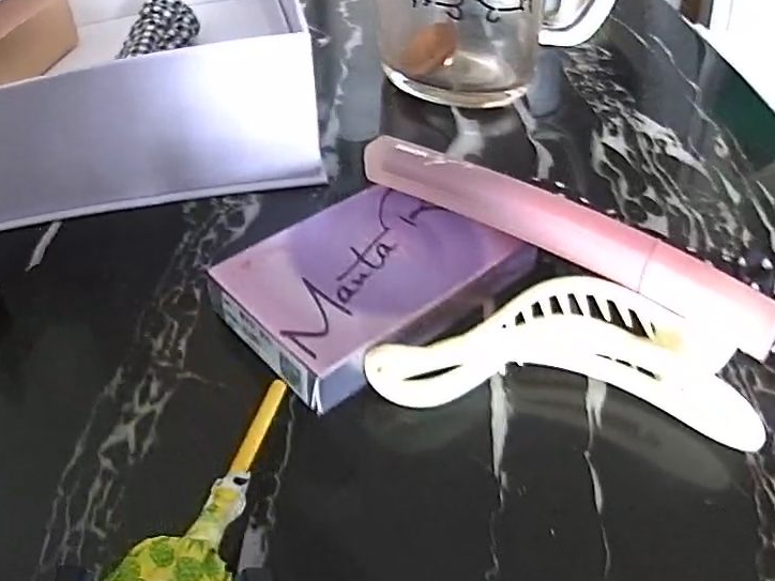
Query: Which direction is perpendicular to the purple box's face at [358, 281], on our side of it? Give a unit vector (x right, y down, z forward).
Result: x=0.05, y=-0.72, z=-0.69
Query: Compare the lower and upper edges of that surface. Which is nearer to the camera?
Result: Lower.
